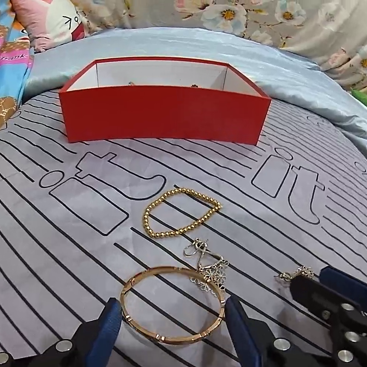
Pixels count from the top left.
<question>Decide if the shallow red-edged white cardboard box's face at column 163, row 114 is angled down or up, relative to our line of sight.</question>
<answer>Down.</answer>
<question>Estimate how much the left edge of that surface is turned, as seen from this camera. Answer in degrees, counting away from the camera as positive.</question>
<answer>-2</answer>
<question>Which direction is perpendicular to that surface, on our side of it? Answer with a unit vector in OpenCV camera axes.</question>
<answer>x=0.09, y=0.69, z=-0.71</answer>
